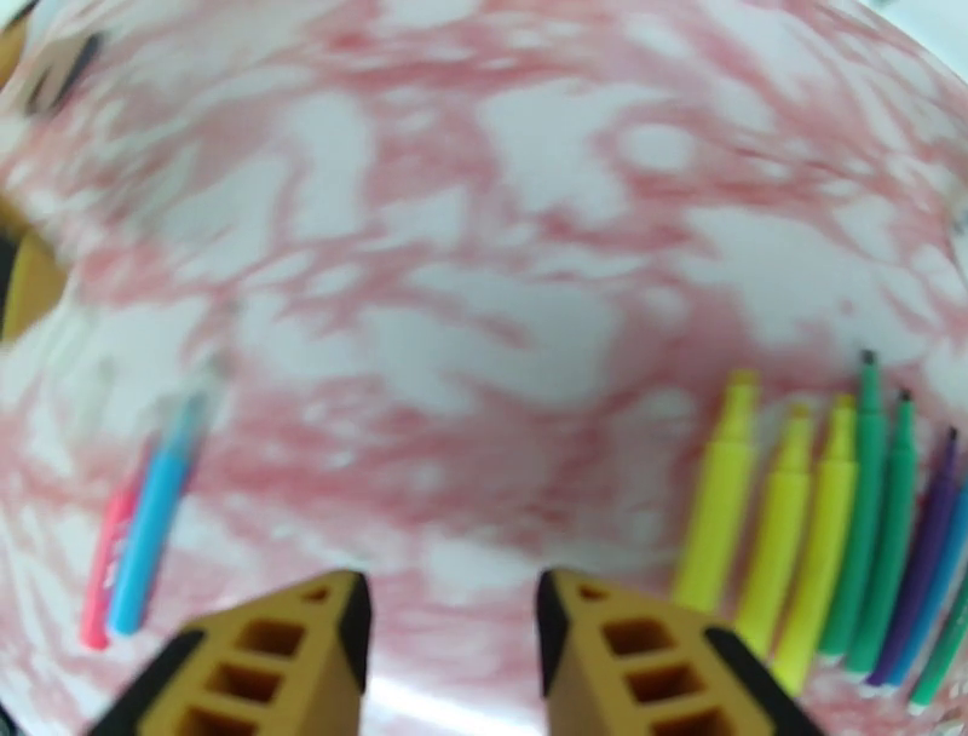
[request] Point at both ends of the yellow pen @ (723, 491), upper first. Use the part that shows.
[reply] (743, 370) and (691, 609)
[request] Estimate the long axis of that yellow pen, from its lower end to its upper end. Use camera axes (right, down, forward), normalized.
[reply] (0.24, -0.95, 0.19)
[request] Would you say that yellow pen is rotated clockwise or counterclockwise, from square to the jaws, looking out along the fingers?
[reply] clockwise
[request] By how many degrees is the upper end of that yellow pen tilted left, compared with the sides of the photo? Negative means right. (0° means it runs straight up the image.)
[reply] -12
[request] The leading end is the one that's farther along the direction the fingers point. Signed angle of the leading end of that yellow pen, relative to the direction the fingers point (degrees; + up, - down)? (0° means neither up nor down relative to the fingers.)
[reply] 50
